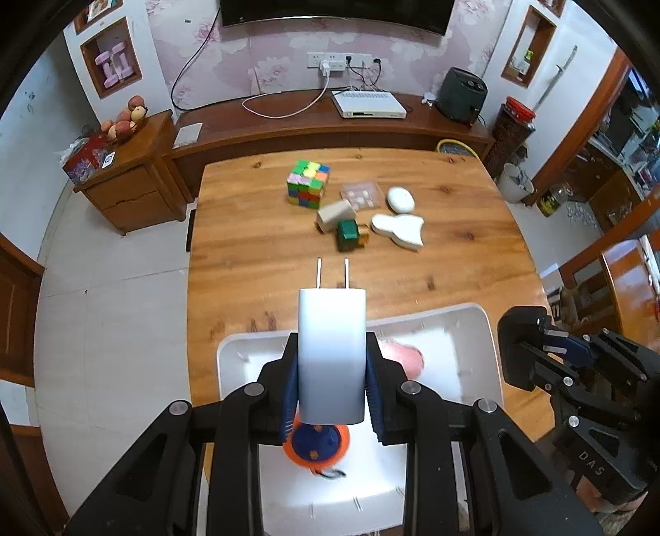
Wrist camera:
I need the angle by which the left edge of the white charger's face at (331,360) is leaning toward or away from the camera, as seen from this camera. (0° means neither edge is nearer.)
1 degree away from the camera
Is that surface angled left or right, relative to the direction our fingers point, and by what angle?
3 degrees left
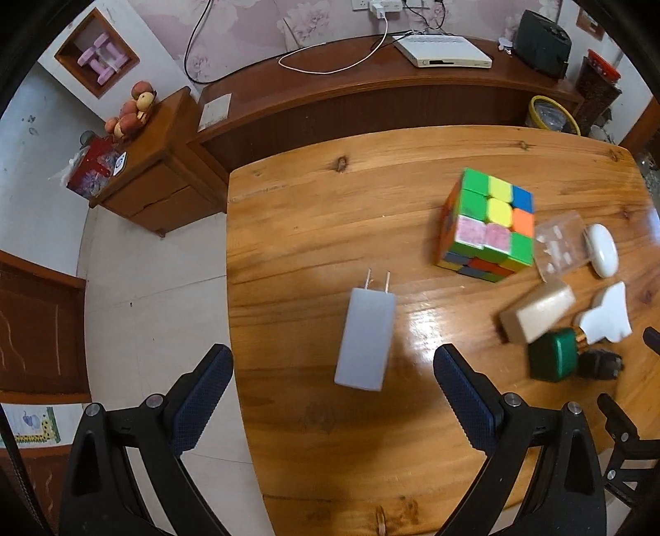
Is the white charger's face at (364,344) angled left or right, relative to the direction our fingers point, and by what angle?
11 degrees left
